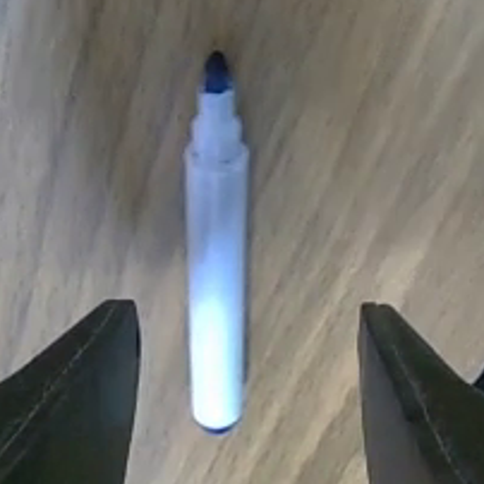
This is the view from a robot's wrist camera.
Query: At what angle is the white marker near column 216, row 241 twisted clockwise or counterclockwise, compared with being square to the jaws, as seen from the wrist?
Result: Clockwise by 3°.
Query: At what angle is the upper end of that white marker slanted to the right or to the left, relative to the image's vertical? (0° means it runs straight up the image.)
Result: 0°.
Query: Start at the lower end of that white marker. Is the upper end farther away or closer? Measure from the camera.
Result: Closer.
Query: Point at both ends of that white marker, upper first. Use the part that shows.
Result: column 217, row 53 and column 216, row 432
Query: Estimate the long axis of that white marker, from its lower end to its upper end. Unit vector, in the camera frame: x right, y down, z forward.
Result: (0.02, -0.70, -0.72)
